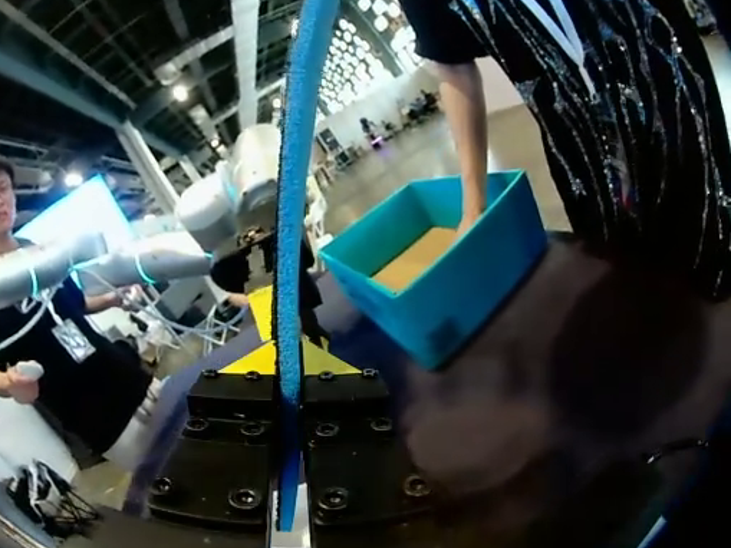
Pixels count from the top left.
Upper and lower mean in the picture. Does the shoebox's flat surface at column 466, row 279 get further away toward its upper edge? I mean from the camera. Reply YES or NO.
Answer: NO
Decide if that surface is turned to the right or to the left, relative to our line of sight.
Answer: right
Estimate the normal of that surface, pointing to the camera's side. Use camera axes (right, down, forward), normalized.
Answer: (0.41, 0.22, -0.89)
